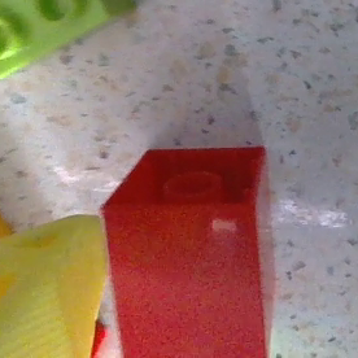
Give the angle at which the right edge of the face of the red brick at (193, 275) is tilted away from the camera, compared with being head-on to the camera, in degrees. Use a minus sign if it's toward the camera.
-12
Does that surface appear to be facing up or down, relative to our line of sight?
down
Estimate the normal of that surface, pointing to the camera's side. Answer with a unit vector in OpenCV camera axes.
(-0.21, 0.39, -0.89)
